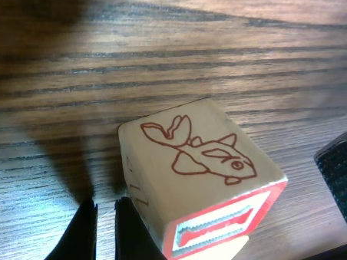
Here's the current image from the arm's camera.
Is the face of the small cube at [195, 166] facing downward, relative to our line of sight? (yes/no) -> no
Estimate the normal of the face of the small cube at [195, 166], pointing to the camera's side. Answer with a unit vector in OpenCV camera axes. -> [0.04, -0.65, -0.76]
